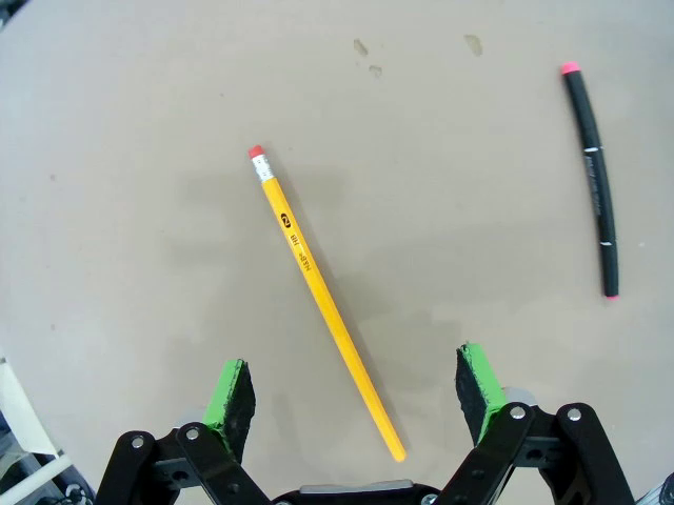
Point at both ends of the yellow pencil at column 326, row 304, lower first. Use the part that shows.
column 401, row 460 and column 254, row 147
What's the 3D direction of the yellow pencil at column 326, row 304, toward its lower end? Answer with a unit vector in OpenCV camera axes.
[0.40, 0.90, 0.15]
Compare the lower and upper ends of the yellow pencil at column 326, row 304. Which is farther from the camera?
Lower.
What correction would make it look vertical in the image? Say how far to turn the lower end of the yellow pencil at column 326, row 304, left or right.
Turn it left by 25°.
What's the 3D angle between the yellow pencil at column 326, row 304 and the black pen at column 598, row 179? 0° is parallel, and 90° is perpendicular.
9°.
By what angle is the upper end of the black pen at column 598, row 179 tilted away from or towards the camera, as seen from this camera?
Towards by 7°.
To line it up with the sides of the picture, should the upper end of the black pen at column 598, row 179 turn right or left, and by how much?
Turn it right by 10°.
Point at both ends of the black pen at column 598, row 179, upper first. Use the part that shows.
column 568, row 62 and column 611, row 299
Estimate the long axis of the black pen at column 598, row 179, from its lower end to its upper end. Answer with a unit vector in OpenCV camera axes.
[-0.26, -0.95, -0.15]
